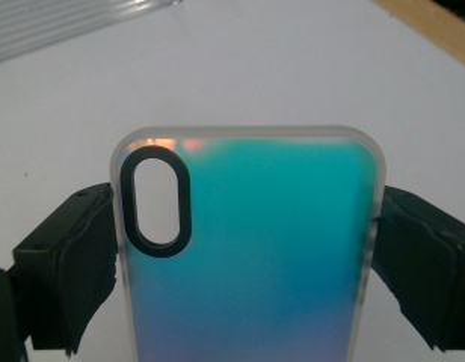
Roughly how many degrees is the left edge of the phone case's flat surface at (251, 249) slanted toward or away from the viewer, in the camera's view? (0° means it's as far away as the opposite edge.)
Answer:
5 degrees toward.
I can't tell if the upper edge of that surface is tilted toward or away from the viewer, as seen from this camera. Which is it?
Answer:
Toward.
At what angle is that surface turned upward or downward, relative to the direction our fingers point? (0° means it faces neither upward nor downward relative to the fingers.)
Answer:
0 degrees.
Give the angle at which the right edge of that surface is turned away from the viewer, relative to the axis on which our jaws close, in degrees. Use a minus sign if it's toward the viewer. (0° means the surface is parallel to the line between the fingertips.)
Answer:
-2
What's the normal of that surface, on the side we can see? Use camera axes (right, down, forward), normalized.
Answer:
(0.03, 0.30, -0.95)
